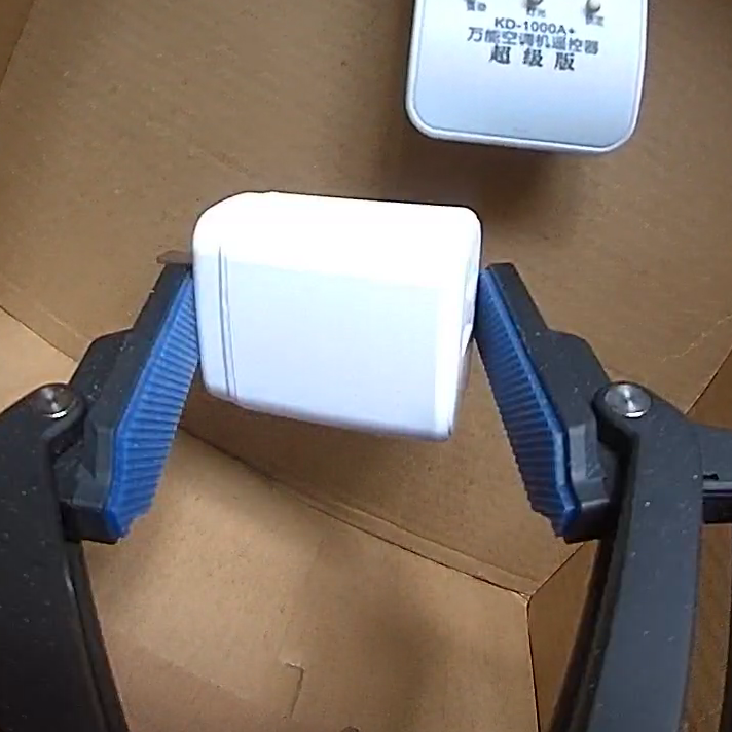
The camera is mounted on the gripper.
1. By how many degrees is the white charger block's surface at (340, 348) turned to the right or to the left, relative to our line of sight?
13° left
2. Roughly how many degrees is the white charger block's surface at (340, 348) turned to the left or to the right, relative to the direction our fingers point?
13° left
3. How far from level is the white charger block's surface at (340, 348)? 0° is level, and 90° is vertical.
5°
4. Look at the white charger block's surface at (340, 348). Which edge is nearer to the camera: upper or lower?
upper
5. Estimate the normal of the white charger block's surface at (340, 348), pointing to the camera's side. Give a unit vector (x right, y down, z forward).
[-0.17, 0.38, -0.91]
